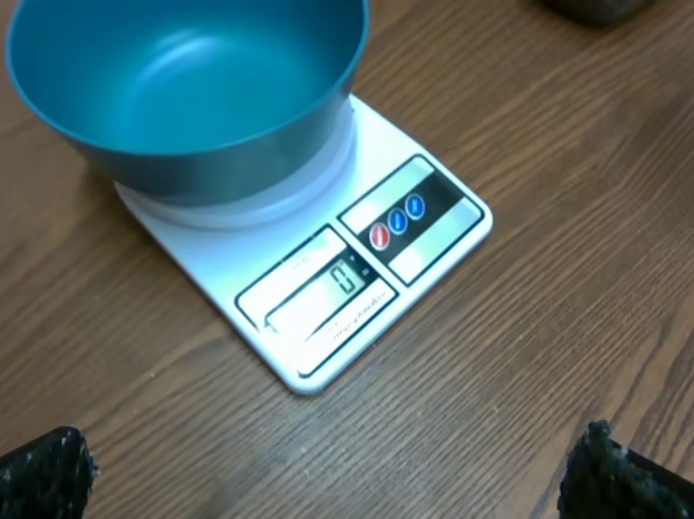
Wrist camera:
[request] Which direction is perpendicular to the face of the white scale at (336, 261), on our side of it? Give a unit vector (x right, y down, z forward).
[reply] (0.10, -0.41, -0.91)
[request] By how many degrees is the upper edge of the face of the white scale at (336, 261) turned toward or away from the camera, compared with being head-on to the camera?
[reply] Away by 24°.
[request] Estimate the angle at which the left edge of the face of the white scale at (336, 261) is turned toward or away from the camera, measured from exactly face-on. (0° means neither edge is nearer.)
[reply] Toward by 5°.
